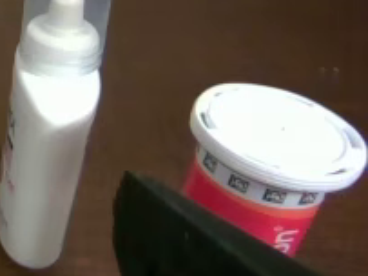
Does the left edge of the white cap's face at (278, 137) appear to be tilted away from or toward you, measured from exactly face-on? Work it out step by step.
Normal (right, down, forward): [0.17, -0.75, -0.64]
Result: Toward
